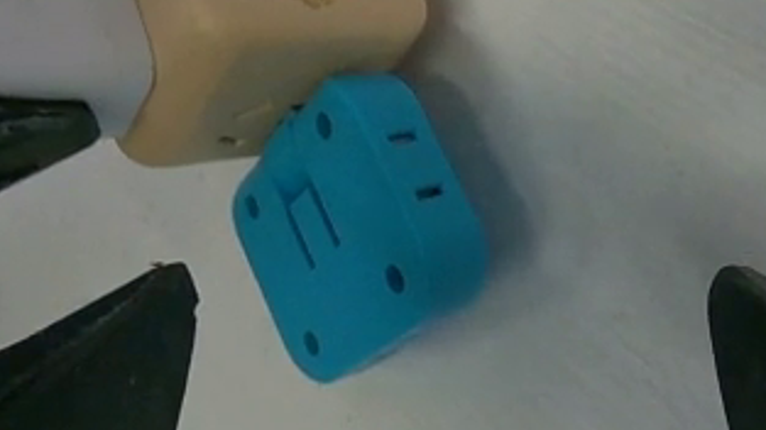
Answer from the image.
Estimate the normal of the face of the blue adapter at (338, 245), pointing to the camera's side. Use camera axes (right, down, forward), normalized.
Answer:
[-0.75, 0.16, -0.64]
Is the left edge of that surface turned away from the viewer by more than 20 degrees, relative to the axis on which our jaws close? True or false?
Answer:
true
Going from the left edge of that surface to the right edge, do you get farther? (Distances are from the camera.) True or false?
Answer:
false
